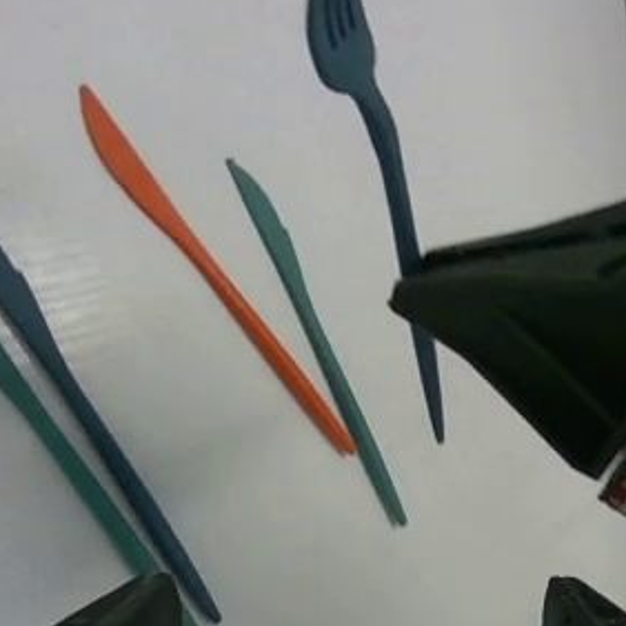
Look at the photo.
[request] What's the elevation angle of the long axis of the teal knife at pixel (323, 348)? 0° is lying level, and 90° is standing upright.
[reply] 1°.
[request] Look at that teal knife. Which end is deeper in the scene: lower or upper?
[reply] Lower.
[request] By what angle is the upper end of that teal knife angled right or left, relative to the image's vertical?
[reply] Left by 24°.
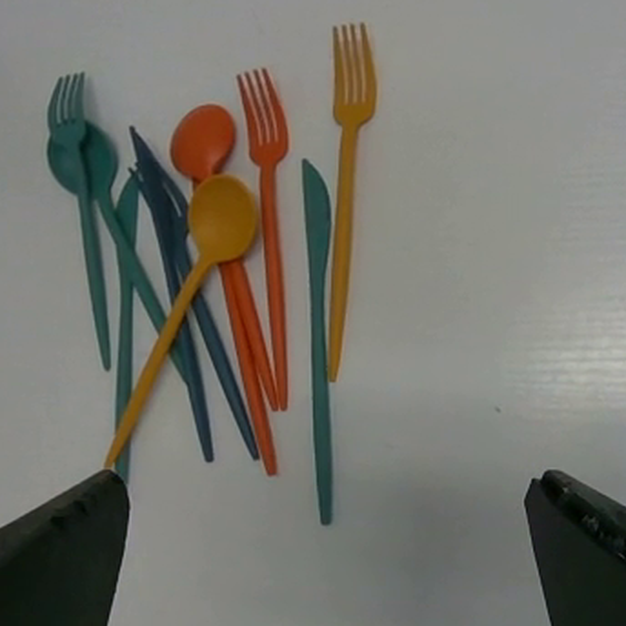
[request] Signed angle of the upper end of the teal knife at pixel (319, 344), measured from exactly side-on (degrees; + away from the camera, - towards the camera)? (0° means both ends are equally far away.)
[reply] 6
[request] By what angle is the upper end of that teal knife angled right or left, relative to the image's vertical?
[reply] Left by 1°.
